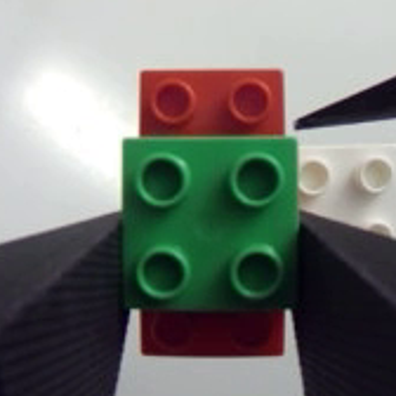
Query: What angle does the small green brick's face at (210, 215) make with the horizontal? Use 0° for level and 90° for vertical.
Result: 31°
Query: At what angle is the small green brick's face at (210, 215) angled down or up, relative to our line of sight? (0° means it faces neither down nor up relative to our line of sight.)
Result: 6° up
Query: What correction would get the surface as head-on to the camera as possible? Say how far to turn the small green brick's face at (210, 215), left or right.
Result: 0°
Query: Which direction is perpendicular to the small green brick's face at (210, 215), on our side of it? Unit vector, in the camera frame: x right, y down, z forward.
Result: [-0.02, -0.13, -0.99]
